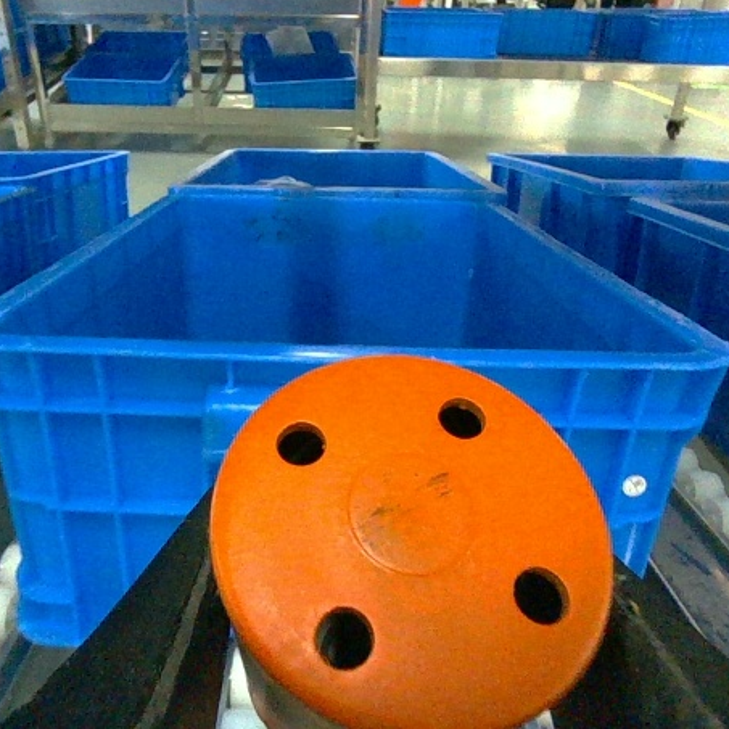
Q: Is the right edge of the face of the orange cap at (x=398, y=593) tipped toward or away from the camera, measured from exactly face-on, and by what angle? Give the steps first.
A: Normal (right, down, forward): (0.05, -0.41, -0.91)
Result: 6 deg away.
